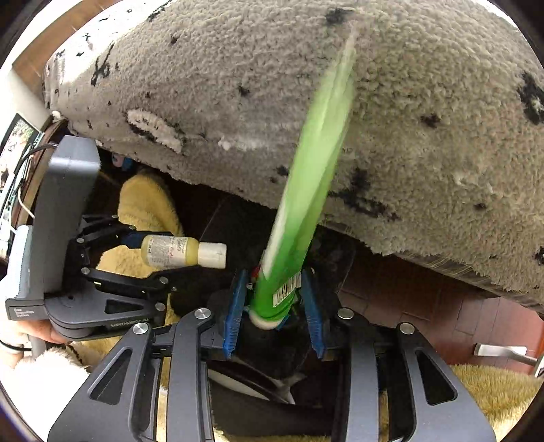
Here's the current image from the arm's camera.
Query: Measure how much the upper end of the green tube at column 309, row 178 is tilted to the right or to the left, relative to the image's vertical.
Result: 18 degrees to the right
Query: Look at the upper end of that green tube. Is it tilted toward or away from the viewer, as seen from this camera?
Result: toward the viewer
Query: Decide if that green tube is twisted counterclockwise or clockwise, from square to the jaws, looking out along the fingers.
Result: clockwise
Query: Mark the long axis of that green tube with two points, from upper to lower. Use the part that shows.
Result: column 352, row 31 and column 256, row 327
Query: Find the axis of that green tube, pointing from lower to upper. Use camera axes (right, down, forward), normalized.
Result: (0.27, -0.89, -0.36)
